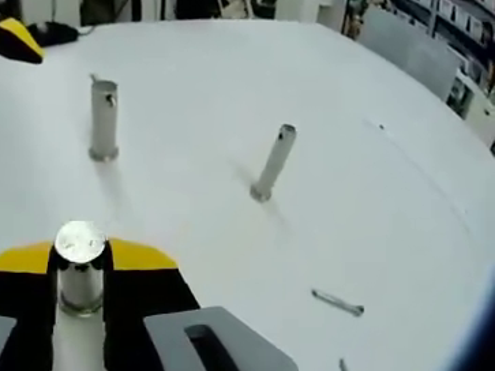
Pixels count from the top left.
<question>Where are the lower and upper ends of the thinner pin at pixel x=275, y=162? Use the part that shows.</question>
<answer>x=257, y=199 and x=291, y=124</answer>
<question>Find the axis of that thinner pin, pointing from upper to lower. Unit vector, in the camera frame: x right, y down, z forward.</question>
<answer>[-0.32, 0.68, 0.66]</answer>
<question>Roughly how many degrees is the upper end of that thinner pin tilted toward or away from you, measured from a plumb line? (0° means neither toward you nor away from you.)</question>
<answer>1° toward</answer>
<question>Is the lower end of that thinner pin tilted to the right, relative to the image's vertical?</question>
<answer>no</answer>
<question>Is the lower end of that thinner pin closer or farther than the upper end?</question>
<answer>farther</answer>
